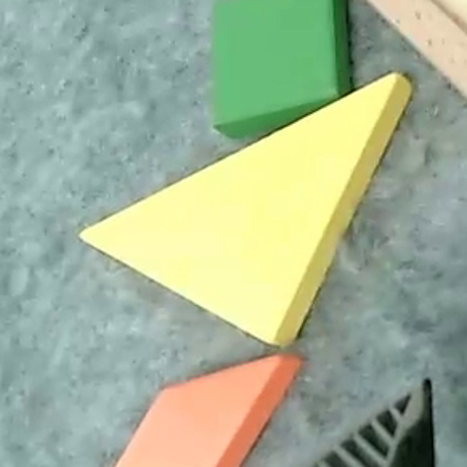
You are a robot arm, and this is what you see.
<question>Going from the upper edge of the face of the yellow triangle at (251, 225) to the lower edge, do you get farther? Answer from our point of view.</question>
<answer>No</answer>
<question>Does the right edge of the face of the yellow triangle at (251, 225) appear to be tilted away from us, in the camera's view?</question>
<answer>No</answer>
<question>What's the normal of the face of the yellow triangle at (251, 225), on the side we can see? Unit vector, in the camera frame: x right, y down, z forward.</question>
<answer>(-0.62, -0.23, -0.75)</answer>
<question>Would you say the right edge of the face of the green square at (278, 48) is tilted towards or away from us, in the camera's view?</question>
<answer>Towards</answer>
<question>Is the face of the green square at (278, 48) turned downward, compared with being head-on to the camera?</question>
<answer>No</answer>
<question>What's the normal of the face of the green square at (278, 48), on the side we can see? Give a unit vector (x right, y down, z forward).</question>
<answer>(-0.62, -0.24, -0.75)</answer>
